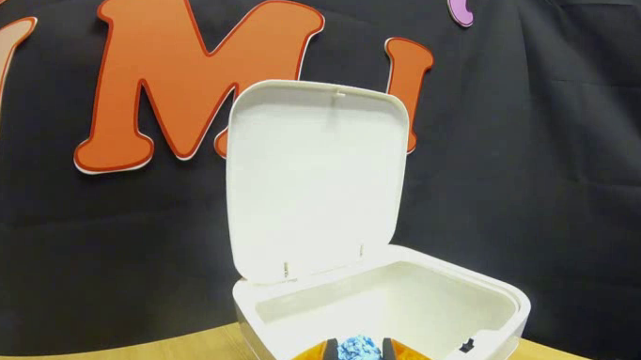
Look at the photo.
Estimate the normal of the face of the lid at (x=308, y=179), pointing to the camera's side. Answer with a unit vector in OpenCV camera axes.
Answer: [0.50, 0.20, -0.84]
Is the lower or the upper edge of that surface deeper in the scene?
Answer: lower
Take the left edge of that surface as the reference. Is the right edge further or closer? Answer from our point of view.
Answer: further
